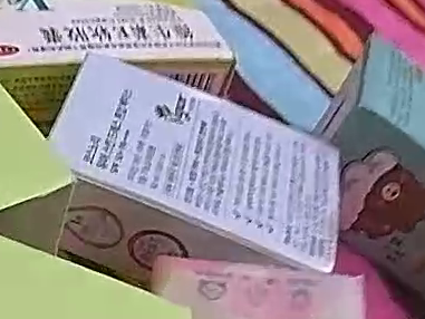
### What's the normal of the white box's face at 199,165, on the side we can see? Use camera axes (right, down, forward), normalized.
[0.35, -0.66, -0.66]

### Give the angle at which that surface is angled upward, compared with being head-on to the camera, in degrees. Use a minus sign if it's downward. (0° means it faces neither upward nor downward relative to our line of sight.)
44

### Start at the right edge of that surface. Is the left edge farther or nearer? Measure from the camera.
nearer

